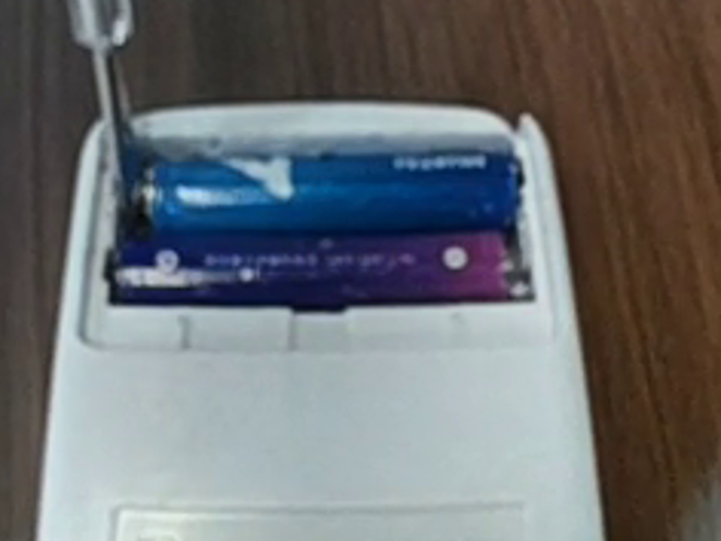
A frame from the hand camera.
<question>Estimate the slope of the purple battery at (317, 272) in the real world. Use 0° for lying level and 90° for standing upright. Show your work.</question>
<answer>Ends: right (520, 267); left (114, 271)
Axis, left to right (right, down, forward): x=1.00, y=-0.01, z=0.05
Up: x=-0.55, y=-0.26, z=-0.79
Result: 36°</answer>
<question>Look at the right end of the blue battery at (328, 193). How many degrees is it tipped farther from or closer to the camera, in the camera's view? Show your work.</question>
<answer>Ends: right (518, 186); left (139, 197)
Axis, left to right (right, down, forward): x=1.00, y=-0.03, z=0.02
Result: 0°</answer>
